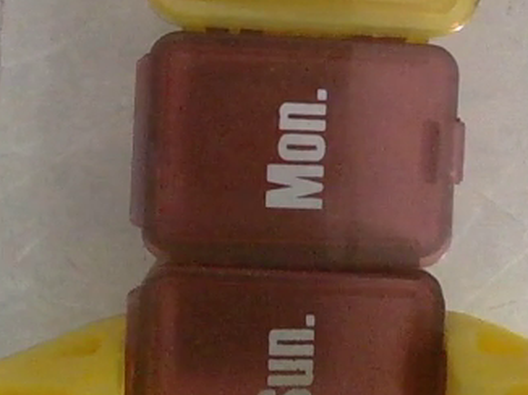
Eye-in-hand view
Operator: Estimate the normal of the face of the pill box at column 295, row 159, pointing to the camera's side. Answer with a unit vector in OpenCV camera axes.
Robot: x=0.08, y=0.17, z=-0.98
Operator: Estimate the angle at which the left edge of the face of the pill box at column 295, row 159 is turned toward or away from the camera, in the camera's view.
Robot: 8° toward
